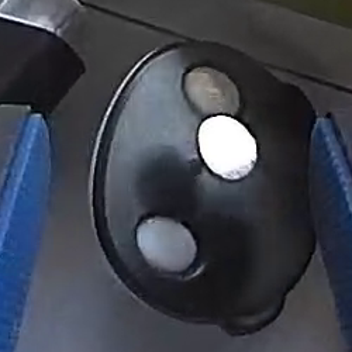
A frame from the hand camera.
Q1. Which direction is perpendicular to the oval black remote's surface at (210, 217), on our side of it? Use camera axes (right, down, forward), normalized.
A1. [0.41, -0.17, -0.90]

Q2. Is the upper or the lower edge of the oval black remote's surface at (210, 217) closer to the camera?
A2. the lower edge

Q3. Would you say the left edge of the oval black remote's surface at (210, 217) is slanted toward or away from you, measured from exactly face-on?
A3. toward

